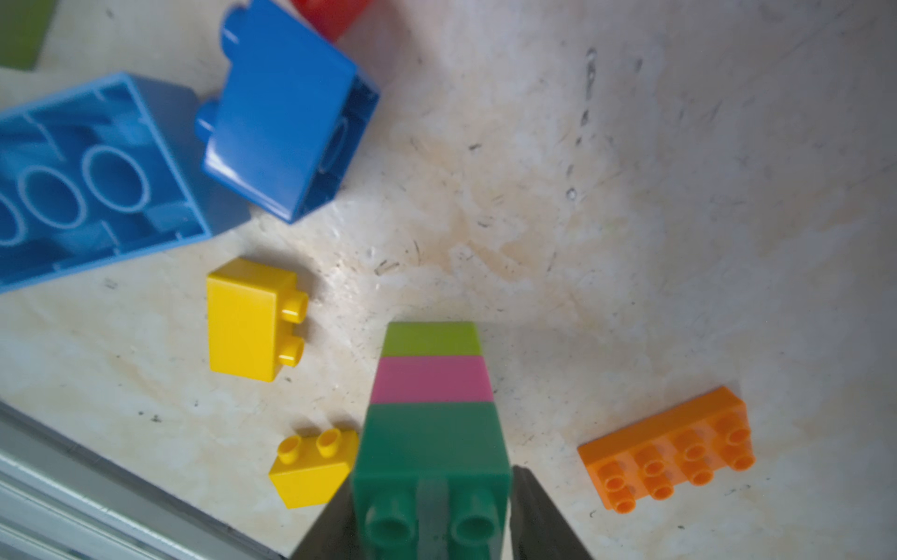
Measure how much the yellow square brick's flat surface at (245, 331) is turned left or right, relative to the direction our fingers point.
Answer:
Right by 3°
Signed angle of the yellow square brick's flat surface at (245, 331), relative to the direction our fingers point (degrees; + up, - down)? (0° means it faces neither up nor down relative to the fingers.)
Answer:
1
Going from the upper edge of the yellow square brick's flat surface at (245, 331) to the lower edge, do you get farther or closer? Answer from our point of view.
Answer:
Farther
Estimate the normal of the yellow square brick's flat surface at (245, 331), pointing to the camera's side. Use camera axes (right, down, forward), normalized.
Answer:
[0.07, 0.38, -0.92]
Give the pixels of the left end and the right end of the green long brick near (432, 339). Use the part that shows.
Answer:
(381, 338) and (481, 340)
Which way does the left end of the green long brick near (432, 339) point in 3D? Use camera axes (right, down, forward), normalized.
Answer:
[-1.00, -0.02, -0.03]
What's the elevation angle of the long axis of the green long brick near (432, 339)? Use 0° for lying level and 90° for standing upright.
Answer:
1°
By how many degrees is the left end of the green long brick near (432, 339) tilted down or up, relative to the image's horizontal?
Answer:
Up by 1°
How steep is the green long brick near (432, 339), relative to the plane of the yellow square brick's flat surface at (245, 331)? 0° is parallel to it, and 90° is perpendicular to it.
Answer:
3°
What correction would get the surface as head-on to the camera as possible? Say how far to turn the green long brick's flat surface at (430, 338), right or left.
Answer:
Turn it left by 1°
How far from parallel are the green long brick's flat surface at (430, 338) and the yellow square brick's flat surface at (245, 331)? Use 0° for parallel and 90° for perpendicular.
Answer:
87°
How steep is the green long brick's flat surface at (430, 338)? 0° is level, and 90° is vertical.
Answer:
87°
